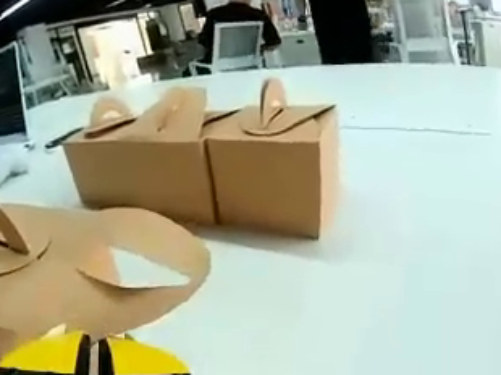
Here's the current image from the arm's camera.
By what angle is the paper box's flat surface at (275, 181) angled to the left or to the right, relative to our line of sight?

Left by 20°.

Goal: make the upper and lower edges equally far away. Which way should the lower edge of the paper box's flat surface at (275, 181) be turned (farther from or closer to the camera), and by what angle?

Turn it closer to the camera by 28°.

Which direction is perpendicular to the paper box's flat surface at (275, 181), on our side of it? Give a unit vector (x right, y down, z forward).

x=-0.37, y=0.46, z=-0.81

